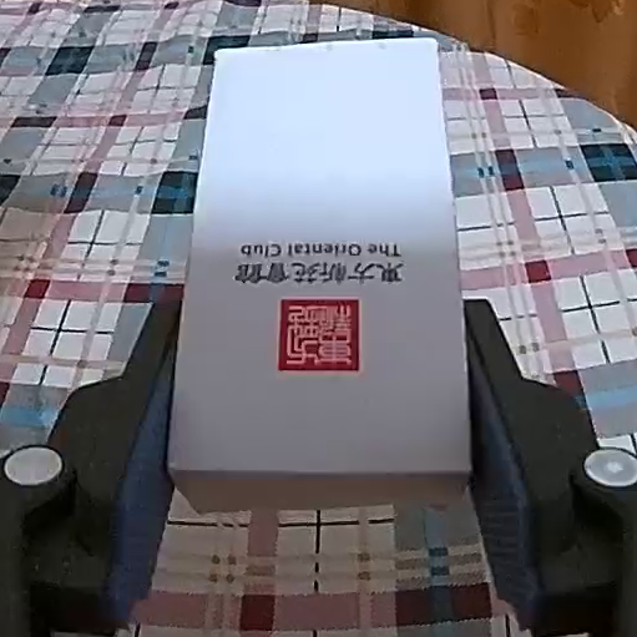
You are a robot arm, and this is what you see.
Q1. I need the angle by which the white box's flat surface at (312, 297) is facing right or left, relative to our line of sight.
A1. 4 degrees left

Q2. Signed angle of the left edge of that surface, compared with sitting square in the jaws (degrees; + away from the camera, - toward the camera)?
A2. 4

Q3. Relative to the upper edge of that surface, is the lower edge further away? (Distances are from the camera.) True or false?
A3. False

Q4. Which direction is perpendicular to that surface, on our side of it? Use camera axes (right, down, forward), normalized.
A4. (-0.06, -0.40, -0.91)

